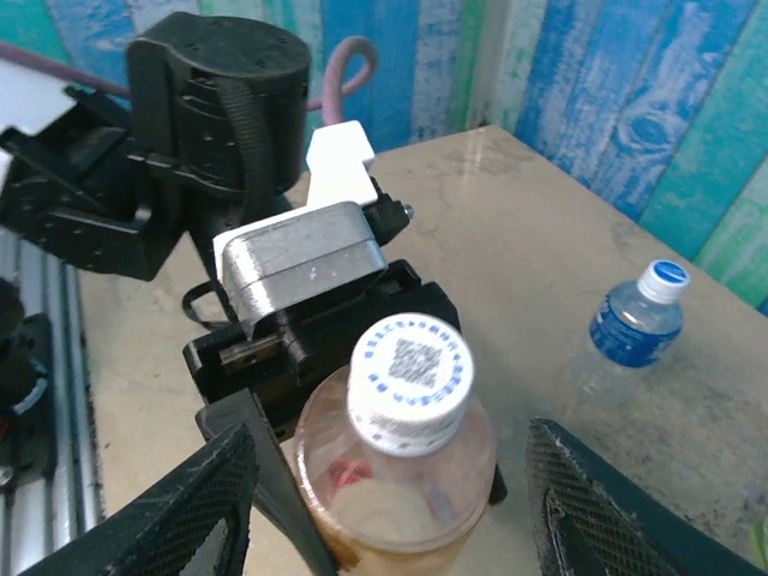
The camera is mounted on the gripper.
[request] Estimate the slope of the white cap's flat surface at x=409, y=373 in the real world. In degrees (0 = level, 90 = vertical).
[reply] 8 degrees
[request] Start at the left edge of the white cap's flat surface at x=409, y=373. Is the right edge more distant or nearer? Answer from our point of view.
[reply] More distant
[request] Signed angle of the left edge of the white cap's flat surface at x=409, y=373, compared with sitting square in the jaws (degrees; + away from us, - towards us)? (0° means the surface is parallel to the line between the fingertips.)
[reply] -8
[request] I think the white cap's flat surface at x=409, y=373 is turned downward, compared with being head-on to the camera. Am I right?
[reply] No
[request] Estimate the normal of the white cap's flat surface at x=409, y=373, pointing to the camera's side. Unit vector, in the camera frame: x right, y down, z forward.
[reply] (0.11, -0.60, -0.79)
